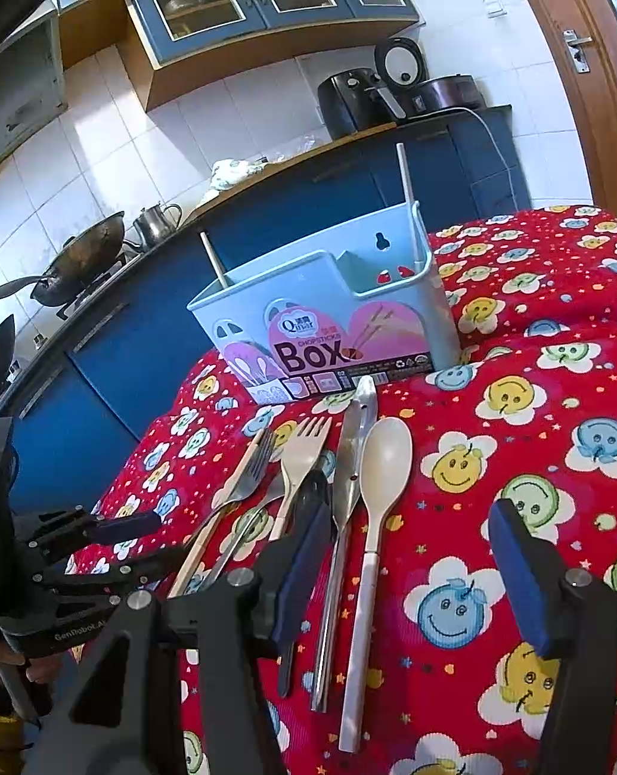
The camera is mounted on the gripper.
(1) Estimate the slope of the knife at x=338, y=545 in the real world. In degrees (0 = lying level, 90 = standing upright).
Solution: 0°
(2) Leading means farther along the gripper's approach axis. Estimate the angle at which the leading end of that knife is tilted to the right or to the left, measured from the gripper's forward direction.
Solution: 1° to the right
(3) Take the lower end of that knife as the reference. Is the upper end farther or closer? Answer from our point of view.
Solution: farther
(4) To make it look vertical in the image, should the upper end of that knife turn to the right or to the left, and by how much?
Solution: turn it 7° to the left
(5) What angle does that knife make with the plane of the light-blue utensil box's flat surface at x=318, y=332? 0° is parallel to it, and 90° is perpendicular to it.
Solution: 83°
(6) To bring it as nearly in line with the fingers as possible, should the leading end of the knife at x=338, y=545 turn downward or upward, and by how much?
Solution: turn it 28° downward
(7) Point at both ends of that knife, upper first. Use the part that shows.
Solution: x=364, y=375 and x=320, y=712
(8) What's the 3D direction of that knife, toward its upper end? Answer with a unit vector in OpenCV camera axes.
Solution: [0.22, -0.62, 0.75]
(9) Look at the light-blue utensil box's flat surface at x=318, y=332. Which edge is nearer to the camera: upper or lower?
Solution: the upper edge
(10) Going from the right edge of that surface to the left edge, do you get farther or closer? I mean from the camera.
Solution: farther
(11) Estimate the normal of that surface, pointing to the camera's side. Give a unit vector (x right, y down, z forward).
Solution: [-0.30, 0.66, -0.68]
